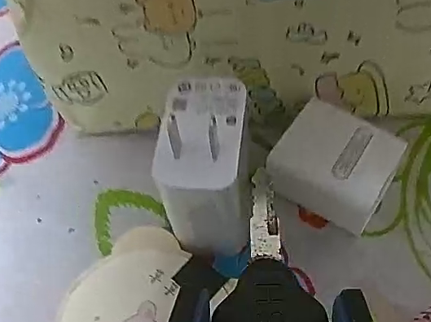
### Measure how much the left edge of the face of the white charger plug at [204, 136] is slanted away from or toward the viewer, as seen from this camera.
away by 7°

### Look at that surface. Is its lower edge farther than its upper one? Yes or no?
no

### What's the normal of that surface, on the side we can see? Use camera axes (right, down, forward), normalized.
x=-0.09, y=-0.54, z=-0.84

